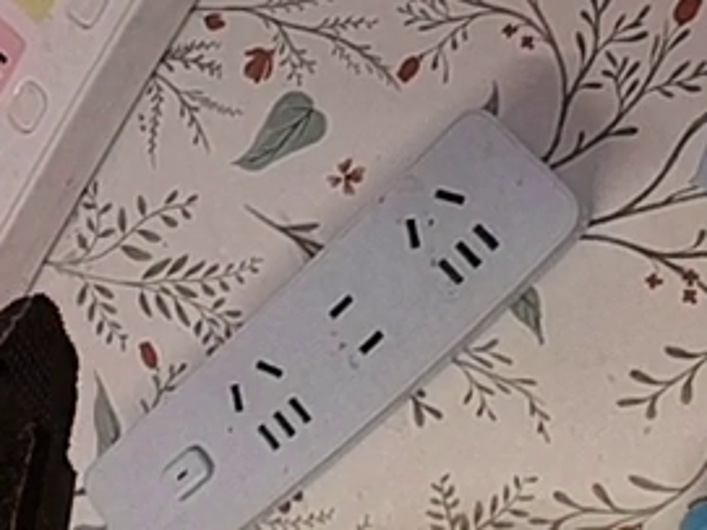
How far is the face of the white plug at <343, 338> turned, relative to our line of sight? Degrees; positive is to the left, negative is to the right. 24
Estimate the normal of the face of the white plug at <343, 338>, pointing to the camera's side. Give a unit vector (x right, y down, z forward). x=-0.40, y=-0.03, z=-0.91
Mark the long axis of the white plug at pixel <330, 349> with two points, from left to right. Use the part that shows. <113, 529> and <534, 157>
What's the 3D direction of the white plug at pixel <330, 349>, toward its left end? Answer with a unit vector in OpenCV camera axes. x=-0.69, y=0.66, z=0.29
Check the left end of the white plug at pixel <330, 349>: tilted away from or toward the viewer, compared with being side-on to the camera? away
